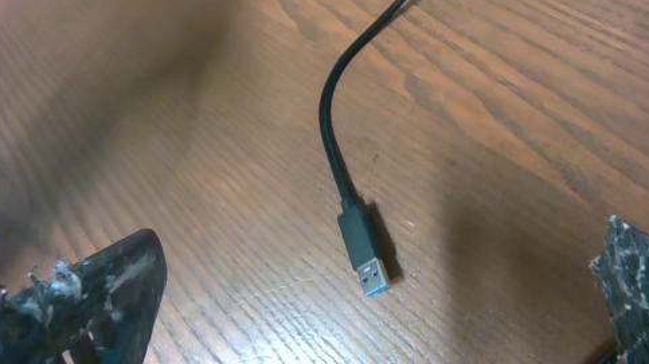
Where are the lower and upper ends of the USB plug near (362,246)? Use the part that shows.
(377,293) and (347,201)

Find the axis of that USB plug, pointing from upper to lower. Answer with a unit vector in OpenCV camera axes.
x=0.26, y=0.84, z=-0.47

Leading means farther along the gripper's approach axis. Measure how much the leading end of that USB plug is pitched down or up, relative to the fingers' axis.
30° up

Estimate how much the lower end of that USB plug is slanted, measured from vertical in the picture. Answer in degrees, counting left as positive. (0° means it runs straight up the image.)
-18

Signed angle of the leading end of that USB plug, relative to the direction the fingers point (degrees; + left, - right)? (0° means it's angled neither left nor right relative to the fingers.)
21

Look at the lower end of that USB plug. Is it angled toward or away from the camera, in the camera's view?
toward the camera

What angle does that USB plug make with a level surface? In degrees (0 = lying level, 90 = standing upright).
5°

